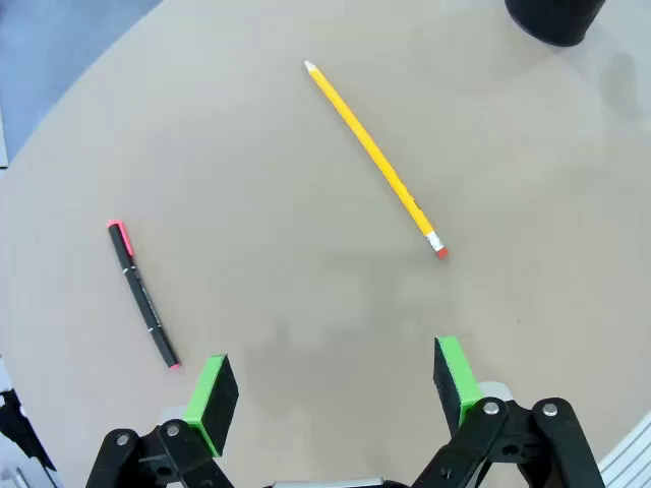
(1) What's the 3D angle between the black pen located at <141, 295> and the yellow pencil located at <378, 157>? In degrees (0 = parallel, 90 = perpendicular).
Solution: 1°
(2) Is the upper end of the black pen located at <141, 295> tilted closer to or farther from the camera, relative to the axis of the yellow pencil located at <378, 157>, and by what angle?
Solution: 1° closer to the camera
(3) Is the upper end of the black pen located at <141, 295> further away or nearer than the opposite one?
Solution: further away
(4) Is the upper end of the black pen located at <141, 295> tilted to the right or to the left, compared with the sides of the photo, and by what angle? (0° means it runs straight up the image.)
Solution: 23° to the left
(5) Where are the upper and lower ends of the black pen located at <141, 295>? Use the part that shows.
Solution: <112, 219> and <175, 369>
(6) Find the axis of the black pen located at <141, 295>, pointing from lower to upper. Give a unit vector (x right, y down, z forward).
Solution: (-0.49, -0.85, 0.19)
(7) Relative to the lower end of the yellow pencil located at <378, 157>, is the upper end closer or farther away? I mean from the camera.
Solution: farther away
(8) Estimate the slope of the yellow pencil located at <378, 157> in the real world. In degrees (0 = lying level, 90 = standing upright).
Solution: 0°
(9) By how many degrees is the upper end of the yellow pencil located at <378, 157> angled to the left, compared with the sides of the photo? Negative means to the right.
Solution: 35
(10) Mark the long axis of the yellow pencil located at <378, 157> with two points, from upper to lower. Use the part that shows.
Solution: <305, 60> and <444, 257>
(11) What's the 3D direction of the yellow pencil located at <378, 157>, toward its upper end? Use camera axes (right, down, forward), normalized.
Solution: (-0.51, -0.84, 0.19)
